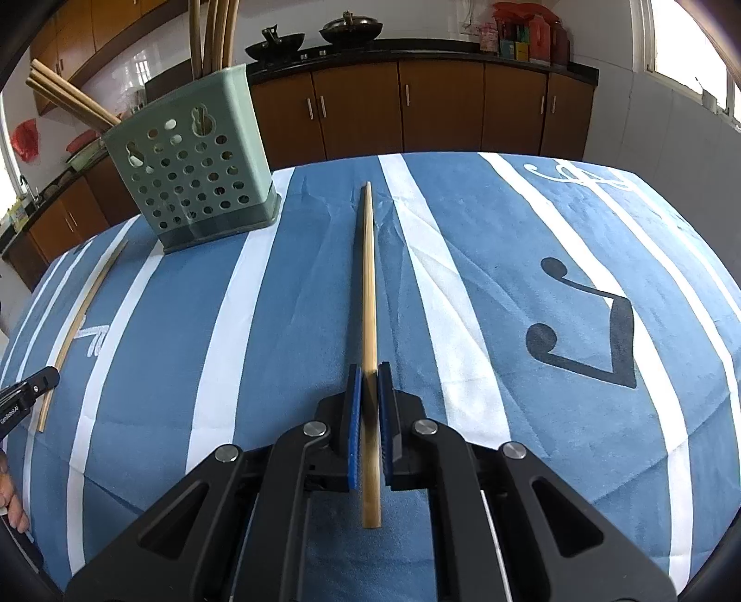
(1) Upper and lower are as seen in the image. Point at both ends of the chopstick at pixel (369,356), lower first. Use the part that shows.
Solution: (371,528) and (368,182)
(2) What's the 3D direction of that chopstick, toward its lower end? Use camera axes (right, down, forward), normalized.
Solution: x=0.01, y=0.76, z=-0.65
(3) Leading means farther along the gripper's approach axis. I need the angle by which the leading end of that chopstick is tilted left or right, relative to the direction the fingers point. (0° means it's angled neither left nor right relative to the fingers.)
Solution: left by 1 deg
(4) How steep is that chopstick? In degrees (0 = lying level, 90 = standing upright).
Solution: 1 deg
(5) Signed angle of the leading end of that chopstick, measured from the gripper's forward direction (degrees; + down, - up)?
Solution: -35
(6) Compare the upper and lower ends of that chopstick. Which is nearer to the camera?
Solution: lower
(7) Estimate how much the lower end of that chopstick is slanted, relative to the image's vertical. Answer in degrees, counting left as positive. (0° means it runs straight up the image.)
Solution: 0
